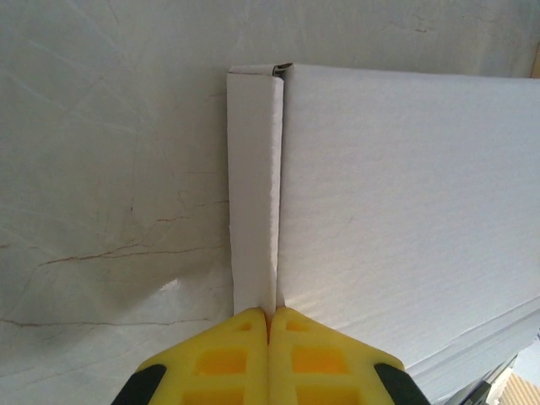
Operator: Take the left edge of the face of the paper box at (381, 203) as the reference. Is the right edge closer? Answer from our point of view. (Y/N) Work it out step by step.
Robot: Normal (right, down, forward): x=0.52, y=0.34, z=-0.79
Result: N
